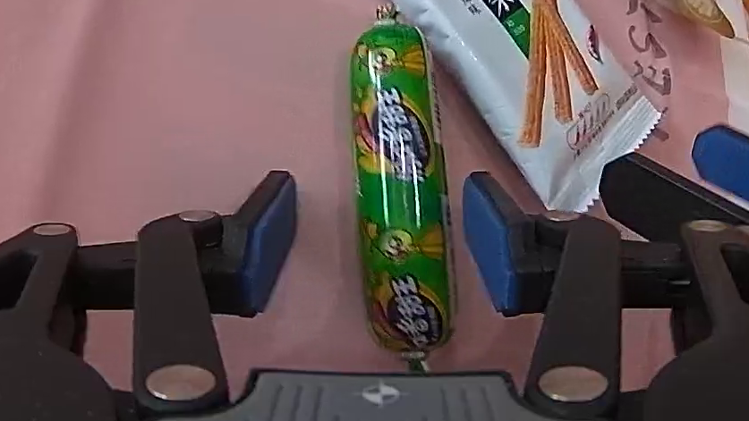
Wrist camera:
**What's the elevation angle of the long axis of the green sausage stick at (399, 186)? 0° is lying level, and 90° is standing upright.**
1 degree

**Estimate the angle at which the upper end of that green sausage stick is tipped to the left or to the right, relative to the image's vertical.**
3 degrees left

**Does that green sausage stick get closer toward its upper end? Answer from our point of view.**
no

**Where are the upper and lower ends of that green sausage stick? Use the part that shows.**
(389, 12) and (408, 359)

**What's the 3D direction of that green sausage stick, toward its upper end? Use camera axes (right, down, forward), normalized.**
(-0.05, -0.99, 0.12)

